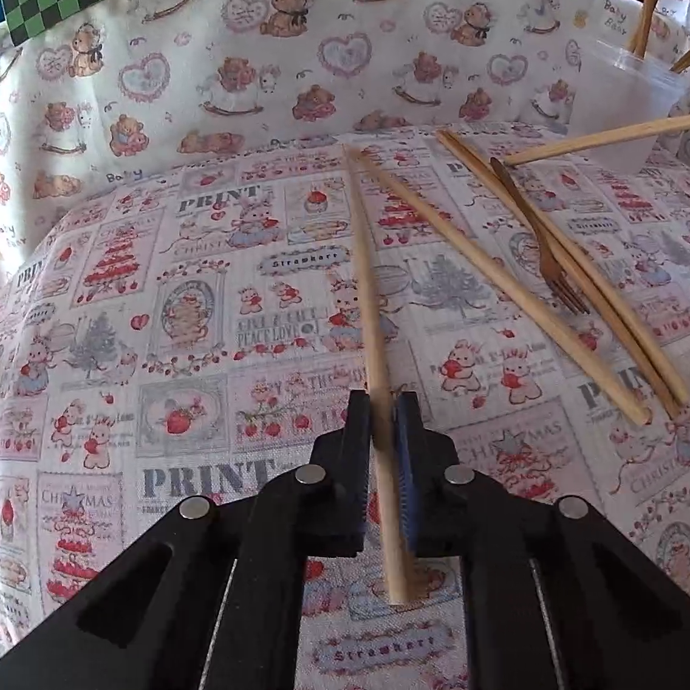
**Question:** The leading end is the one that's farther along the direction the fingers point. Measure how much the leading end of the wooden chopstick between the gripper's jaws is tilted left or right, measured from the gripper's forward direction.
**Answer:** Left by 6 degrees.

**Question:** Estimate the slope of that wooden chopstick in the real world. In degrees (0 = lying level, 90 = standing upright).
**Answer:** 3 degrees.

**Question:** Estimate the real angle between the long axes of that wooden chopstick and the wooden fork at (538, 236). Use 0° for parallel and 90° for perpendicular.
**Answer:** 6 degrees.

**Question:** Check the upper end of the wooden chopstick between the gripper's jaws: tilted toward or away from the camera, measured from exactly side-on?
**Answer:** Away from the camera.

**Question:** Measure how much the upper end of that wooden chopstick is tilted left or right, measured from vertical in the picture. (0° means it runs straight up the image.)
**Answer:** Left by 6 degrees.

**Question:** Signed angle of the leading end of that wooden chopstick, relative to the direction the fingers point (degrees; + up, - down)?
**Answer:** 35

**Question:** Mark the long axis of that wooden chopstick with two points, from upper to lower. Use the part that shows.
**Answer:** (354, 165) and (402, 604)

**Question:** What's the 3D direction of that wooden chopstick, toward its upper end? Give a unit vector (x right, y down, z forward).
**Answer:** [-0.04, -0.83, 0.56]

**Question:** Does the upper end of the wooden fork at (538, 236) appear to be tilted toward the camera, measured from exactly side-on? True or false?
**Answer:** False.

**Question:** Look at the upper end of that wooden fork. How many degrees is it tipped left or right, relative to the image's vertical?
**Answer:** Left by 26 degrees.

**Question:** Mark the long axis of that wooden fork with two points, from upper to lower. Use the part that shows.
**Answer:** (495, 155) and (575, 319)

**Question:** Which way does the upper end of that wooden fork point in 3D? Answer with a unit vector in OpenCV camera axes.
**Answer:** [-0.04, -0.88, 0.48]

